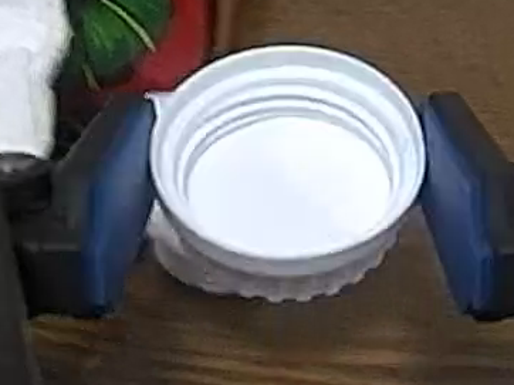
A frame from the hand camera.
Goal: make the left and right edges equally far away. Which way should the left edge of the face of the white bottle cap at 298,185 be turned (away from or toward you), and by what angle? Turn it 4° toward me
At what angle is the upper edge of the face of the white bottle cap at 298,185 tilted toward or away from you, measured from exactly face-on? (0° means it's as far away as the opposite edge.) 23° away from me
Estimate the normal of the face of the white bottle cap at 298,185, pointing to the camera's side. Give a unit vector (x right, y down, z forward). x=-0.10, y=-0.39, z=-0.92
